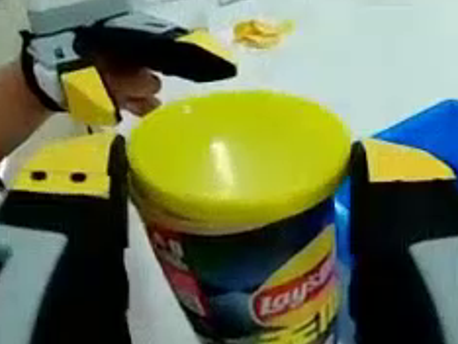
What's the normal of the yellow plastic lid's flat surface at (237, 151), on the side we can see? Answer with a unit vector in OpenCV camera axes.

[-0.01, -0.74, -0.67]

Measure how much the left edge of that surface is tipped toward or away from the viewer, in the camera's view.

0 deg.

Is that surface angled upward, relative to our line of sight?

Yes.

